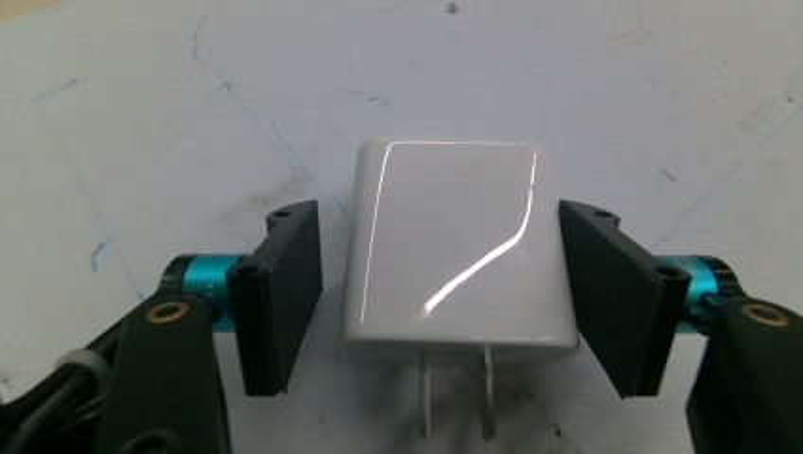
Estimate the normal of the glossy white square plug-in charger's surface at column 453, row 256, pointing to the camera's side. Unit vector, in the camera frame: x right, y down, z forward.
(0.06, -0.41, -0.91)

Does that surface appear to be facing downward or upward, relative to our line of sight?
Up.

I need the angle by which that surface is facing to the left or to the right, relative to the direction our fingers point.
5° right.

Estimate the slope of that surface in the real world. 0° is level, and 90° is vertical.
4°.

